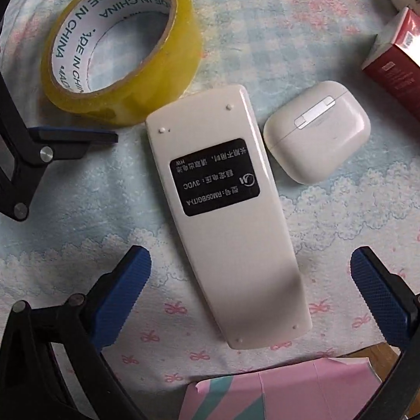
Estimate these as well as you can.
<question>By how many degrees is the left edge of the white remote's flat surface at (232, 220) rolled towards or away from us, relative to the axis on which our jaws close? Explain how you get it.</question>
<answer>Normal (right, down, forward): (-0.14, 0.21, -0.97)
Line between the fingertips: (0.99, 0.01, -0.16)
Result: 1° towards us</answer>
